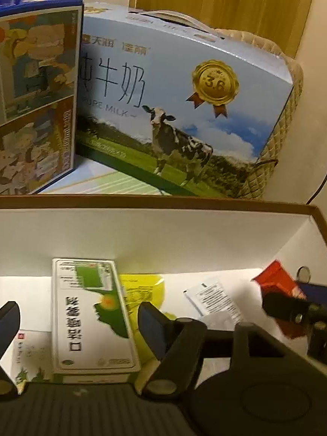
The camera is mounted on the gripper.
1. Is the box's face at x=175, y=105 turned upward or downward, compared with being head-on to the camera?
down
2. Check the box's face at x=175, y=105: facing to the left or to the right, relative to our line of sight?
left
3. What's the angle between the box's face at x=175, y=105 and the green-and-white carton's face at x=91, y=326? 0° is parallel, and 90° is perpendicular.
70°
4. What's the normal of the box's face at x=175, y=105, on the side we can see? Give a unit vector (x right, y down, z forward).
[-0.34, 0.64, -0.69]
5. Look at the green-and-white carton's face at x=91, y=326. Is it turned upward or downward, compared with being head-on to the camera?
up
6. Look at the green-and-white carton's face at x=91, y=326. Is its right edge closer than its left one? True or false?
false
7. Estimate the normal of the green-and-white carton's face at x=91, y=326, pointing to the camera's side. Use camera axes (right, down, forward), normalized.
[0.27, -0.86, -0.43]
